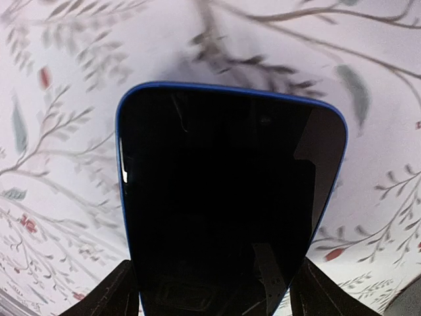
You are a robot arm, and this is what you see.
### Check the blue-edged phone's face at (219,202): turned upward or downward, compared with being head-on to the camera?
Down

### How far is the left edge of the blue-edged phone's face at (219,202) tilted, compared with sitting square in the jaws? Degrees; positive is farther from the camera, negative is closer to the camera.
0

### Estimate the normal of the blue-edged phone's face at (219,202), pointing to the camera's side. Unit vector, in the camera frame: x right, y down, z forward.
(0.00, 0.36, -0.93)

